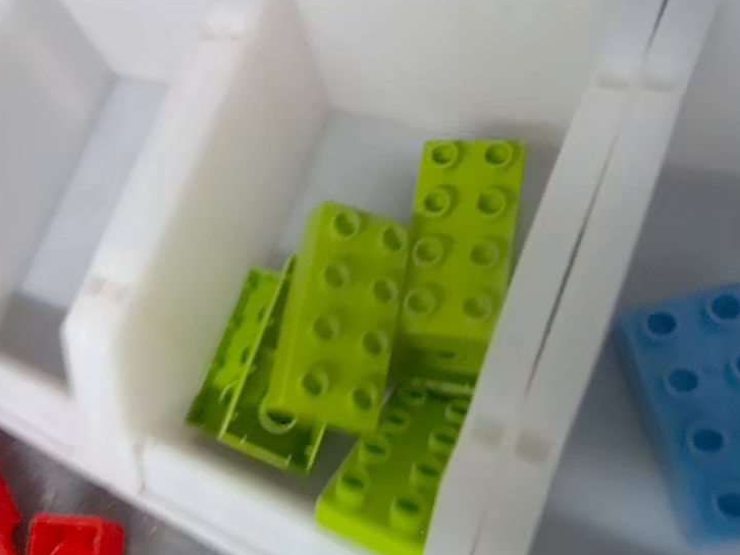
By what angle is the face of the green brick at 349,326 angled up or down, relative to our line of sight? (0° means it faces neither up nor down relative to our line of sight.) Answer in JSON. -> {"direction": "up", "degrees": 11}
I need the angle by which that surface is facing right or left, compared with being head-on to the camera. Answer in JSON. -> {"direction": "right", "degrees": 19}
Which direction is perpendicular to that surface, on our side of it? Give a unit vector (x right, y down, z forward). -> (0.35, -0.23, -0.91)
